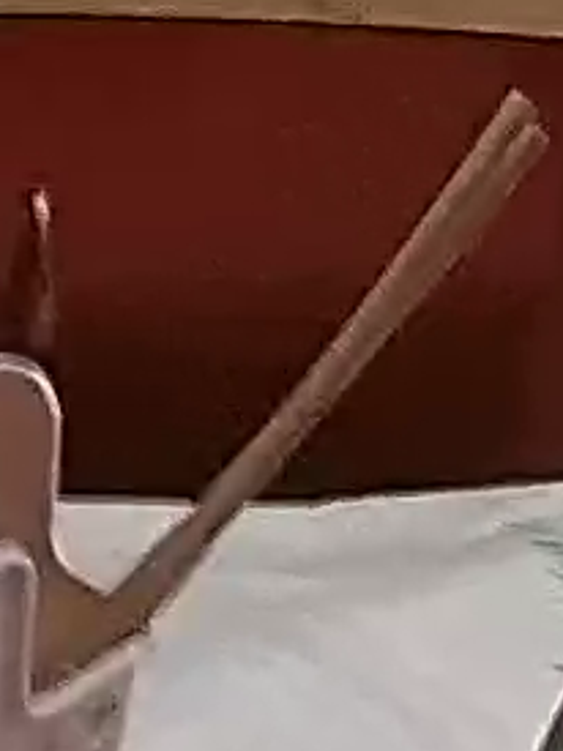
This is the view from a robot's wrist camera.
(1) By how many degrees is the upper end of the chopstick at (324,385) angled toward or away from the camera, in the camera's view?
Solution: Toward the camera by 8 deg
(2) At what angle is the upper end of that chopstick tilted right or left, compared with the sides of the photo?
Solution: Right by 40 deg
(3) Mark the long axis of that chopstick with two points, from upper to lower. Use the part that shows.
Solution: (538,110) and (91,648)
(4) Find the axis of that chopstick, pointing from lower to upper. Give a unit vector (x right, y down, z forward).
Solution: x=0.65, y=-0.74, z=-0.14
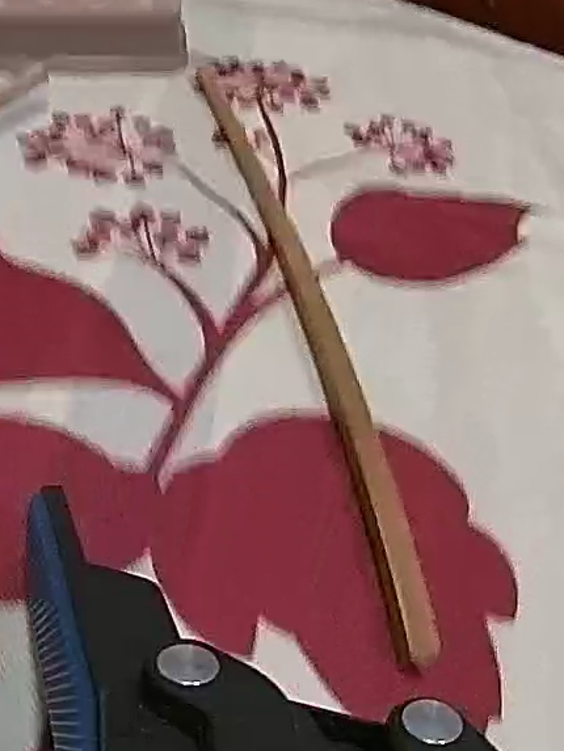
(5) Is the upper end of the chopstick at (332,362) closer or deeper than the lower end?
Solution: Deeper
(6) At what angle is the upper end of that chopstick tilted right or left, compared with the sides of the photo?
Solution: Left by 20 deg
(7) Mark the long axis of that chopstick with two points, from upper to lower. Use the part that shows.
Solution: (202,66) and (426,668)
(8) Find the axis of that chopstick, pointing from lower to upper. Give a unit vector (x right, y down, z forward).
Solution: x=-0.21, y=-0.67, z=0.71
